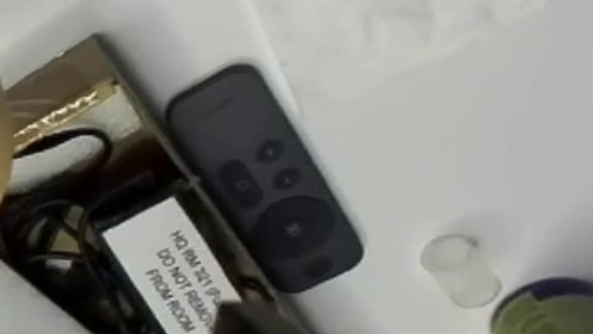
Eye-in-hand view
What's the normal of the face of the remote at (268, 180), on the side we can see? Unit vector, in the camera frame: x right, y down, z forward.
x=0.32, y=0.52, z=-0.79
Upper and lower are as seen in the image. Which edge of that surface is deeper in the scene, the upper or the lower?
Lower.
